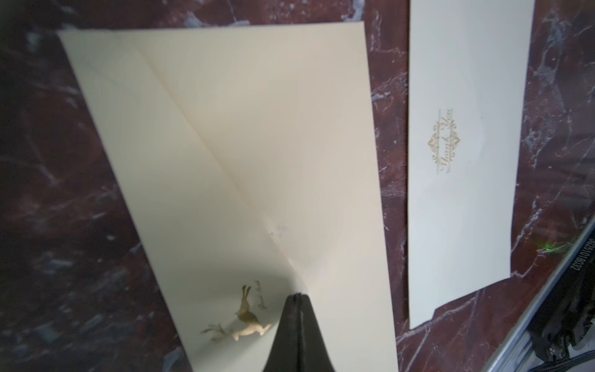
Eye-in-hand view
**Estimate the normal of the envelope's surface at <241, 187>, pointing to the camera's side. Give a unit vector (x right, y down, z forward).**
[0.36, 0.15, -0.92]

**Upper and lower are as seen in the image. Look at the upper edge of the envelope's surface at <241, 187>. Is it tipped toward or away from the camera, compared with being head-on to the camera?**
Toward the camera.

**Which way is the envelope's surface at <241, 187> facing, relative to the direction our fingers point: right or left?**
Right.

